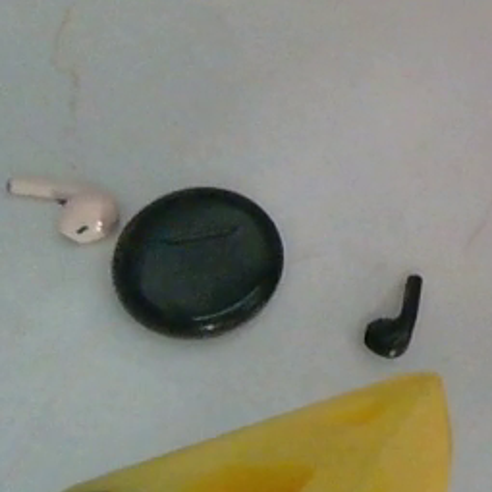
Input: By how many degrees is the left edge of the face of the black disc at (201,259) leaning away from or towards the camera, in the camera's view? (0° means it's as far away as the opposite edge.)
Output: Towards by 4 degrees.
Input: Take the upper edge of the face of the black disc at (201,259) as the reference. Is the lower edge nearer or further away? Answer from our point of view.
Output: Nearer.
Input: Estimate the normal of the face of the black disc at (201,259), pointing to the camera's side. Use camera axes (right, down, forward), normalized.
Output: x=0.12, y=-0.20, z=-0.97
